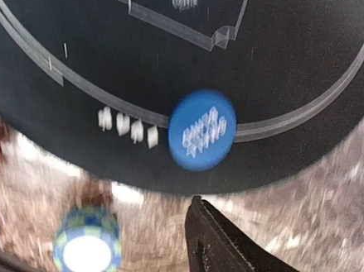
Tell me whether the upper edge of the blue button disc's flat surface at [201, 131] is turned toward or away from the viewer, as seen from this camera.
toward the viewer
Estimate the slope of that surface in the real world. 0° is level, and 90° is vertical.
3 degrees
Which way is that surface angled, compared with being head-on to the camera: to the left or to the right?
to the right
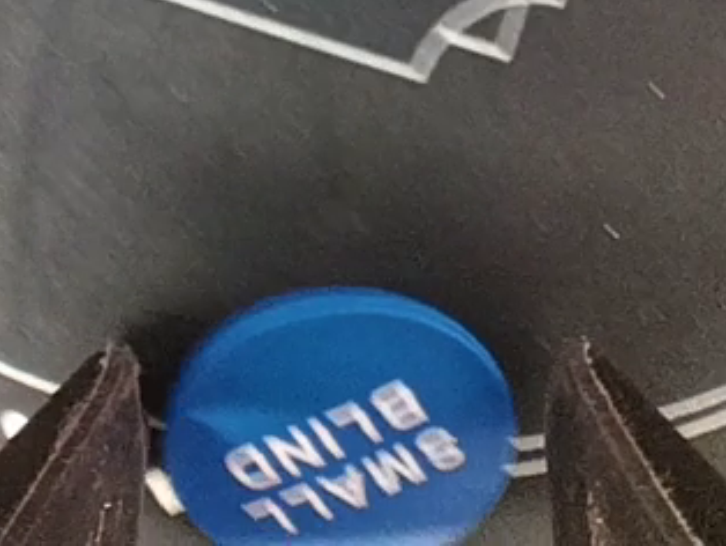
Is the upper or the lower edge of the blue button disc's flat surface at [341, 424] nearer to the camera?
the upper edge
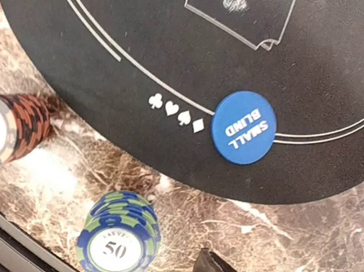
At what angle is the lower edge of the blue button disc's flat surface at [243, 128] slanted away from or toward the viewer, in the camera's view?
away from the viewer by 2 degrees
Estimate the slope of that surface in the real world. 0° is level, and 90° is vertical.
2 degrees
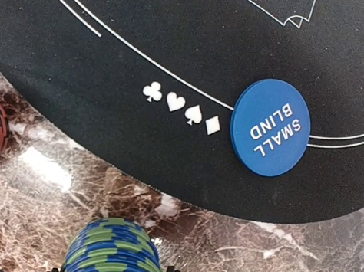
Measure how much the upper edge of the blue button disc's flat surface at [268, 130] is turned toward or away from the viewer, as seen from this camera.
toward the viewer by 4 degrees
